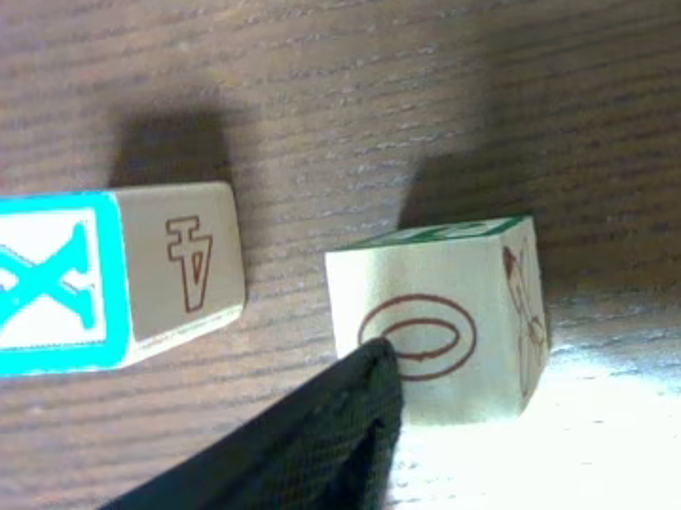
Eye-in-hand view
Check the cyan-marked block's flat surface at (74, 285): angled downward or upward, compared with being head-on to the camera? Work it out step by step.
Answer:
Normal (right, down, forward): [-0.44, 0.15, -0.89]
Result: downward
